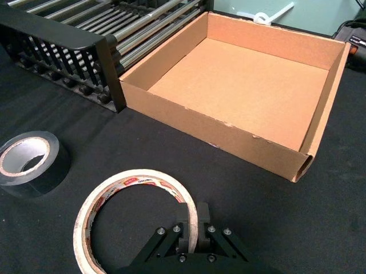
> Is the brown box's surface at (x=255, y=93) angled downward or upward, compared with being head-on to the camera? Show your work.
Normal (right, down, forward): [-0.04, -0.65, -0.76]
Result: Upward
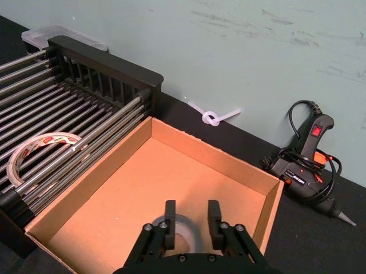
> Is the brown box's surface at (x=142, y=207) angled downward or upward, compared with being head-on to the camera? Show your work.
Normal (right, down, forward): [0.11, -0.70, -0.71]
Result: Upward
